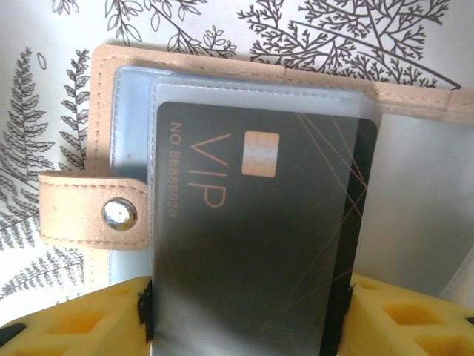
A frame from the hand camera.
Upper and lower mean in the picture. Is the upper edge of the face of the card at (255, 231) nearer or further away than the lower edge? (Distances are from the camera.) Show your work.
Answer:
Normal (right, down, forward): x=-0.11, y=0.17, z=-0.98
Result: Nearer
